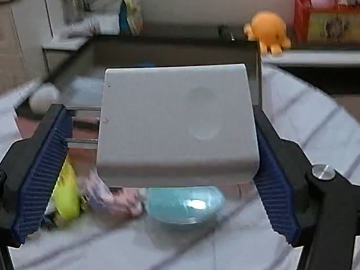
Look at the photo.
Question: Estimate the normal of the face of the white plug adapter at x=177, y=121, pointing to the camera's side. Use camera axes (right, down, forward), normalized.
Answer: [-0.02, -0.38, -0.92]

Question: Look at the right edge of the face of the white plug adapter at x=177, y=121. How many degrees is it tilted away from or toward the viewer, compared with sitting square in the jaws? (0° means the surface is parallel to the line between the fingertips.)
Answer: Toward the viewer by 6°

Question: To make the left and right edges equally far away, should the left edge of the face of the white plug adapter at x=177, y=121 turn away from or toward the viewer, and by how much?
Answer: Turn it toward the viewer by 2°

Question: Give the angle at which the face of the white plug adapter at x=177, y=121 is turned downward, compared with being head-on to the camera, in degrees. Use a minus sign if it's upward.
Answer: -25

